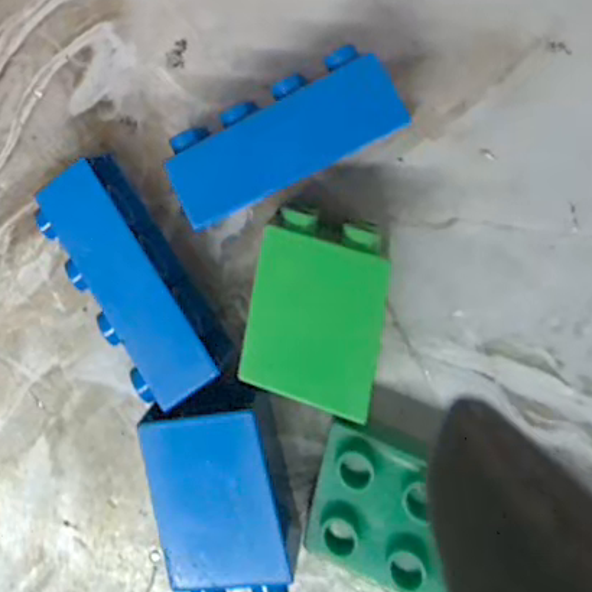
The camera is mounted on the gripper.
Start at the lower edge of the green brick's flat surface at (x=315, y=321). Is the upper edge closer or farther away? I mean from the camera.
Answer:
closer
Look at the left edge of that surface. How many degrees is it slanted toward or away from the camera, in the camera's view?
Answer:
4° away from the camera
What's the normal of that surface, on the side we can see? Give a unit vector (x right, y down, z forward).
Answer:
[-0.08, 0.15, -0.99]
